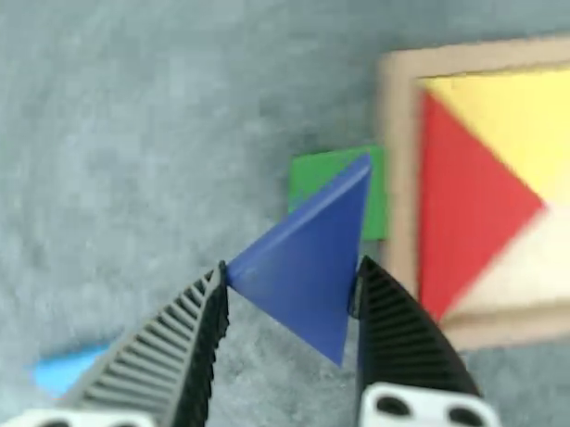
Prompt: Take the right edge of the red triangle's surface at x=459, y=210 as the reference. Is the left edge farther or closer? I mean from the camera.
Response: closer

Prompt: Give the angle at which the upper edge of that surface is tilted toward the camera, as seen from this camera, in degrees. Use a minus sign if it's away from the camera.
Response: 14

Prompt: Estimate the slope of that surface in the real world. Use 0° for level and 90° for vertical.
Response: 2°

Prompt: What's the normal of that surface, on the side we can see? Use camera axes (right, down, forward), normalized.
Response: (0.10, 0.22, -0.97)

